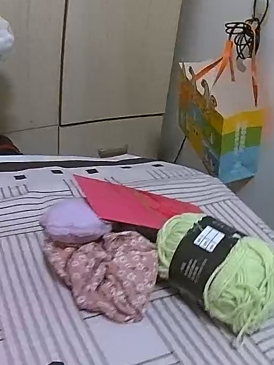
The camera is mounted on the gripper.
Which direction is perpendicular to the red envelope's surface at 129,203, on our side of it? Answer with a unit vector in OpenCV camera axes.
(0.42, -0.86, -0.29)
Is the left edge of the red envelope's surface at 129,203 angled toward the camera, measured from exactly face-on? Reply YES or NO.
YES
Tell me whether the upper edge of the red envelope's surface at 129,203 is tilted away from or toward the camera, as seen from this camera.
away
